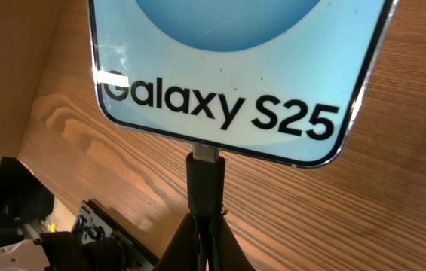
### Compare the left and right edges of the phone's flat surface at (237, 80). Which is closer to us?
Right.

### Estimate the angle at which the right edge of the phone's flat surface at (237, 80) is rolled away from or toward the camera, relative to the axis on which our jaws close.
19 degrees toward.

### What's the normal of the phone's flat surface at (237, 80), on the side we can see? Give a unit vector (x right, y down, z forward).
(-0.31, 0.31, -0.90)

